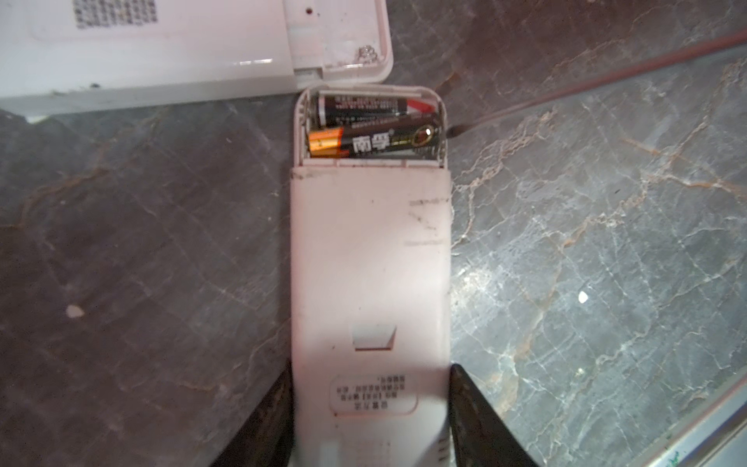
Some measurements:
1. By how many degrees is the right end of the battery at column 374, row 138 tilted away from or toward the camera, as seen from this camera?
away by 7 deg
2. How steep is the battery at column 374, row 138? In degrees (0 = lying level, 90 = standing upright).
5 deg
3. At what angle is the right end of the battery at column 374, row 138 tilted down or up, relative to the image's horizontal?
up by 9 deg
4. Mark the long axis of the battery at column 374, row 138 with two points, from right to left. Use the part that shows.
column 441, row 127 and column 309, row 148
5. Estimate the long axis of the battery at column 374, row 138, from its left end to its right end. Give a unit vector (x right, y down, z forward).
(0.98, -0.16, 0.07)
